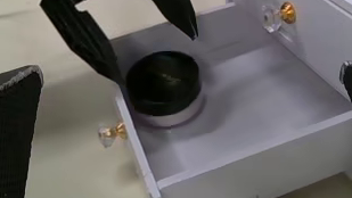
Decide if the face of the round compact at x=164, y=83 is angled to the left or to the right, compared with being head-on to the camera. To the left
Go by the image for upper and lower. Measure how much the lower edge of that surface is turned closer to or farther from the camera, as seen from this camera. Closer to the camera by 37 degrees
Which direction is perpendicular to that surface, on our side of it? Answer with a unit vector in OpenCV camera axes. (-0.10, -0.57, -0.81)
